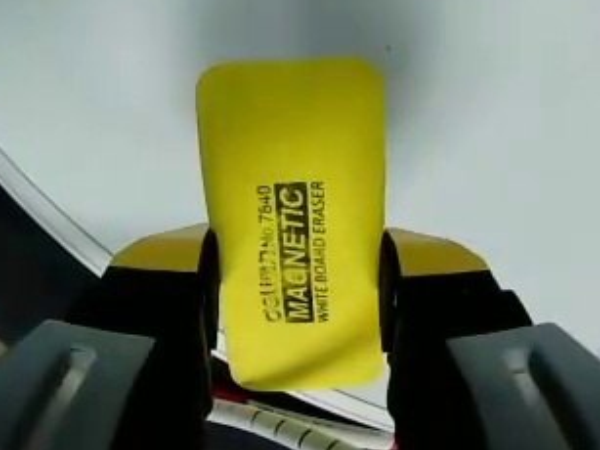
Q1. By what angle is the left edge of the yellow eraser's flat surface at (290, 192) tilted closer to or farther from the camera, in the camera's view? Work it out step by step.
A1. Normal (right, down, forward): [0.02, 0.23, -0.97]
Result: 0 degrees.

